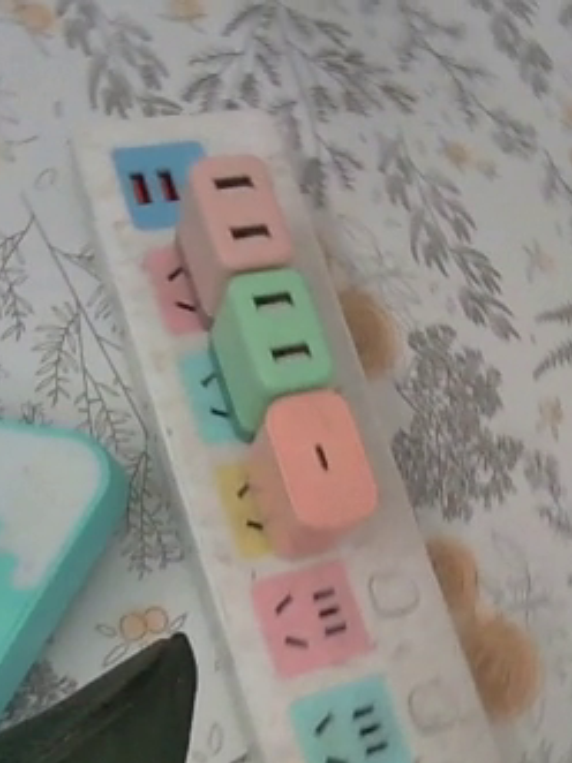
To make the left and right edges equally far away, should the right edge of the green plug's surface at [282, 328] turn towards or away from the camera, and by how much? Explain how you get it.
Normal (right, down, forward): [0.23, -0.43, -0.88]
Result: turn it towards the camera by 15 degrees

